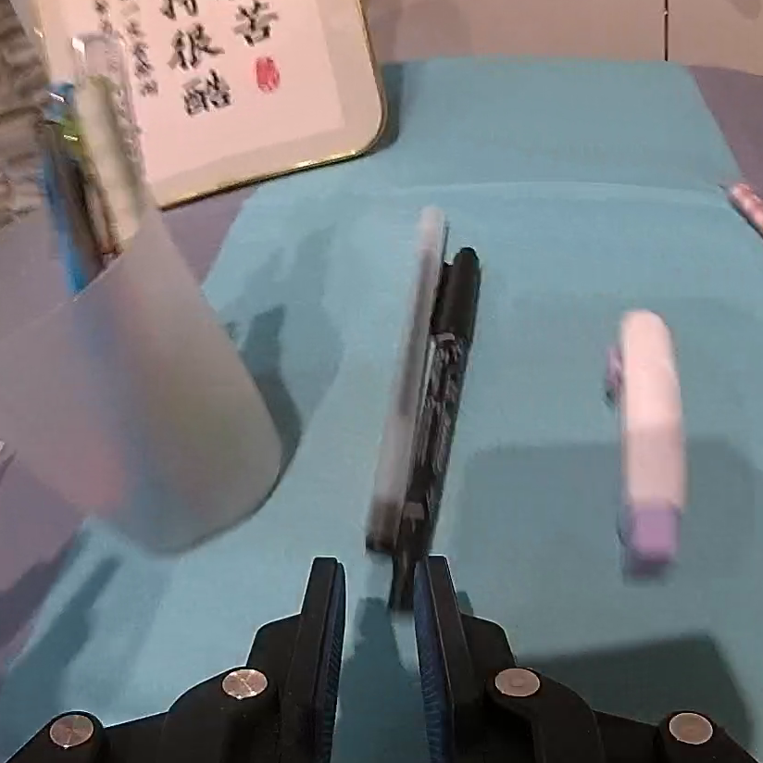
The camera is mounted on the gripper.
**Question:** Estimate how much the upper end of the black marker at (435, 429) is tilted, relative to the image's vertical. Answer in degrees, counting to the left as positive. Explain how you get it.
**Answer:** Ends: upper (465, 247); lower (401, 610)
Result: -10

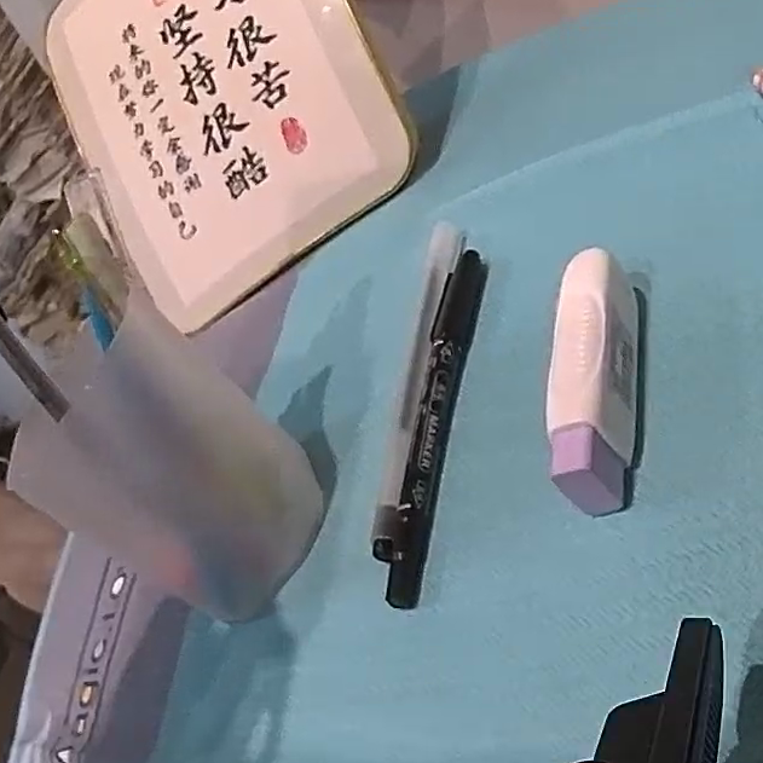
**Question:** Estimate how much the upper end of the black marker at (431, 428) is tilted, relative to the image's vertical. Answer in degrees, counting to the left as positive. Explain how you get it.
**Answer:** Ends: upper (472, 249); lower (404, 609)
Result: -11

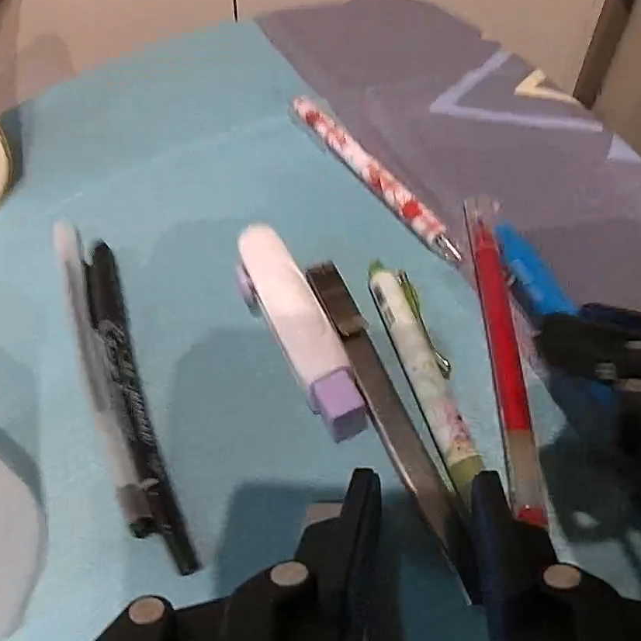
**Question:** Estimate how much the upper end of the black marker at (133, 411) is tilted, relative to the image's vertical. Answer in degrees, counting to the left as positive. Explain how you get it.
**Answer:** Ends: upper (99, 242); lower (191, 573)
Result: 15

